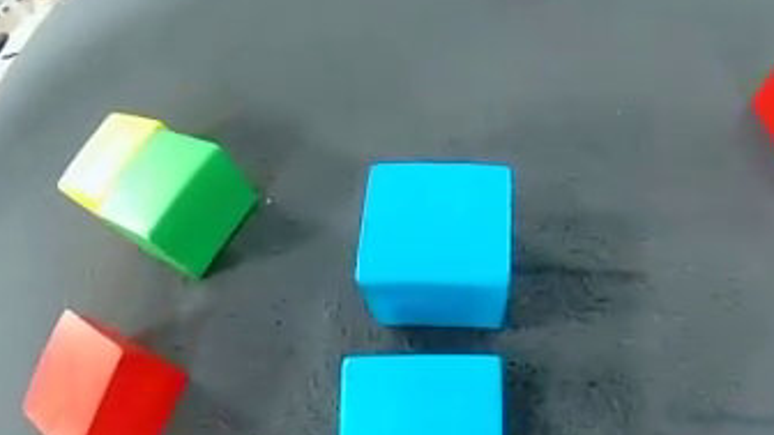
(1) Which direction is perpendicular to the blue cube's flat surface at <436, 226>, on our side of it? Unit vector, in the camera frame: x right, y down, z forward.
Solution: (-0.17, -0.51, -0.85)
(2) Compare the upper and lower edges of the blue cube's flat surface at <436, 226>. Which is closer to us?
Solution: the lower edge
